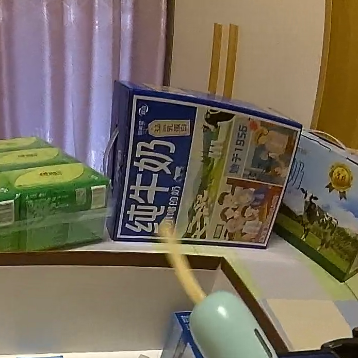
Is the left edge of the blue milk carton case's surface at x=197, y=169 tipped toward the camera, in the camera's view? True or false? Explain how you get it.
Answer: Normal (right, down, forward): x=0.35, y=0.39, z=-0.85
Result: true
